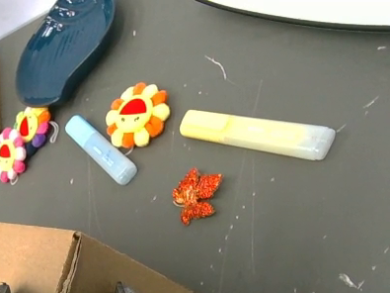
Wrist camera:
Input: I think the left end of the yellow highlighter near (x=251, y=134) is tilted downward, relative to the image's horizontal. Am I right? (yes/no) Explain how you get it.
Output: Ends: left (x=181, y=121); right (x=330, y=148)
Result: No
